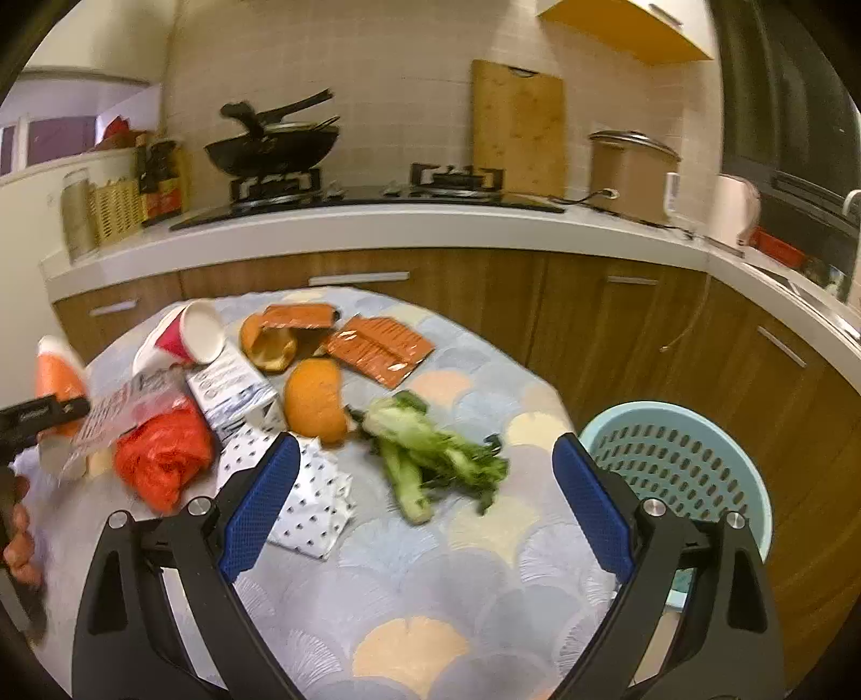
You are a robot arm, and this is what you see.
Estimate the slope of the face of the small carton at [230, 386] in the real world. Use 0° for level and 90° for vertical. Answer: 1°
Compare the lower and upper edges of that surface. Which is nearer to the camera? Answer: The lower edge
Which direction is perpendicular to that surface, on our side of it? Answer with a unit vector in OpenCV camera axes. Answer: x=0.07, y=-0.83, z=-0.55
